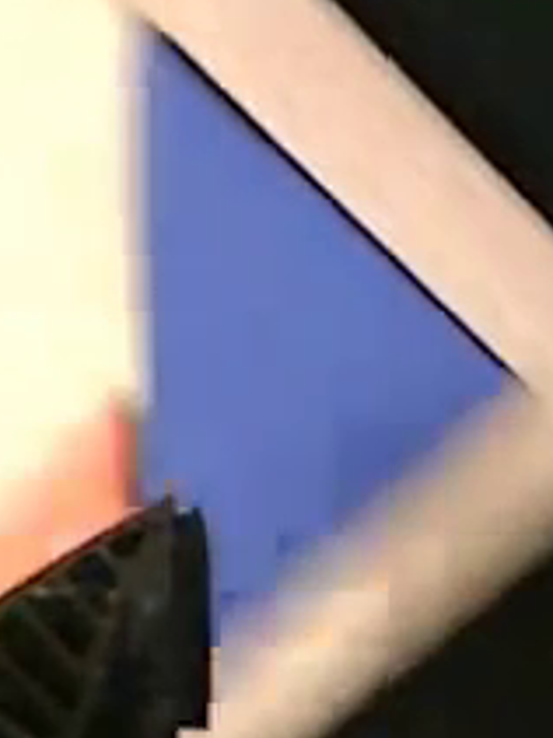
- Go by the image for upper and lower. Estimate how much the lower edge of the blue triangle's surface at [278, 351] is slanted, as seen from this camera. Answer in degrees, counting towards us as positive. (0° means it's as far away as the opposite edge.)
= -19
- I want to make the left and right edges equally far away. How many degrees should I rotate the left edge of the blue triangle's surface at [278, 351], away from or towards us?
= 0°.
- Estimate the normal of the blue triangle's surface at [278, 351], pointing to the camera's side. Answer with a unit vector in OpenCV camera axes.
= [0.00, 0.34, -0.94]
